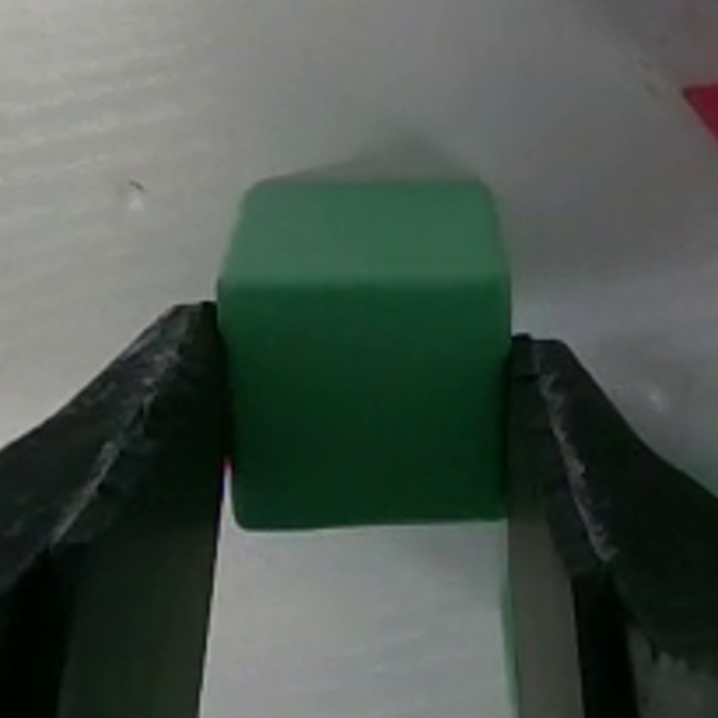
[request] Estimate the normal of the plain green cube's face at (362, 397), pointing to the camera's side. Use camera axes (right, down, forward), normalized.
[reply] (-0.01, 0.46, -0.89)
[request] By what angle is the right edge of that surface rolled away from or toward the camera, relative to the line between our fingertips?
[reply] Away from the camera by 2 degrees
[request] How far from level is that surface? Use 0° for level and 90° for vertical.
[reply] 2 degrees
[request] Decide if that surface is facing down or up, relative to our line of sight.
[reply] Down
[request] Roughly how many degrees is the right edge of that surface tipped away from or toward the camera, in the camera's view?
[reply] Toward the camera by 1 degree
